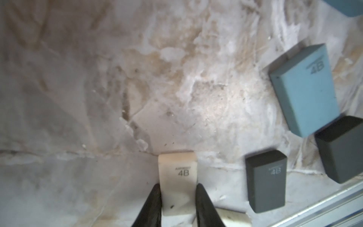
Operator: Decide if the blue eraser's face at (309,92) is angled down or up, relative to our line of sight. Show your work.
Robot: Normal (right, down, forward): x=0.09, y=0.28, z=-0.95
Result: down
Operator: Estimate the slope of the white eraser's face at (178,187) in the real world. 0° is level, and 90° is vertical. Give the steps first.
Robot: Normal (right, down, forward): x=0.11, y=0.24, z=-0.97
Up: x=0.11, y=0.31, z=-0.95
Result: 4°
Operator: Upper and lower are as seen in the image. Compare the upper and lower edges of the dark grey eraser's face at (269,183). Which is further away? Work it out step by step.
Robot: Normal (right, down, forward): x=0.08, y=0.29, z=-0.95
Result: the lower edge
